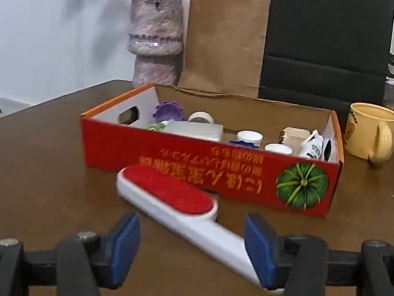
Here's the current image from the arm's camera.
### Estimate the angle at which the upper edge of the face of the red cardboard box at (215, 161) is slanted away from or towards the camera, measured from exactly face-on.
Towards by 26 deg.

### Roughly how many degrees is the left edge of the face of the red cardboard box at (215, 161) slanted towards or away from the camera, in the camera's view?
Away by 17 deg.

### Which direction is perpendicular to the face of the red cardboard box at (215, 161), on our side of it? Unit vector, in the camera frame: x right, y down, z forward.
(-0.31, 0.39, -0.87)

